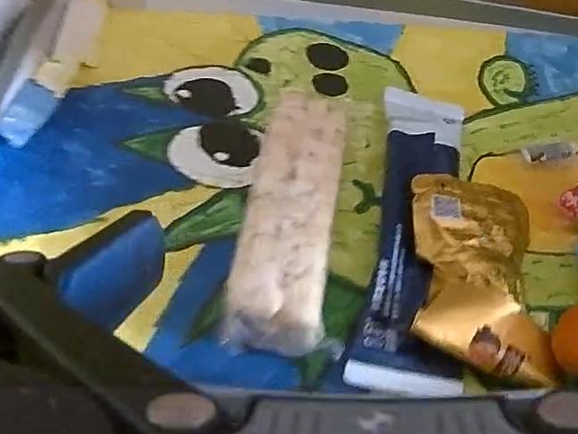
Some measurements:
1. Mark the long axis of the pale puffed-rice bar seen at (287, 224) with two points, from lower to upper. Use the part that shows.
(262, 352) and (313, 95)
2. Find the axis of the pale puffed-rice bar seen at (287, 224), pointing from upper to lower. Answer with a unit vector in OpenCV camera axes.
(-0.15, 0.75, -0.64)
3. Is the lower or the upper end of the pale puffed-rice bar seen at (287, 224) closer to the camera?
Lower
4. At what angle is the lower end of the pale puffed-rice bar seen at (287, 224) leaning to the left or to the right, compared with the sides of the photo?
11 degrees left
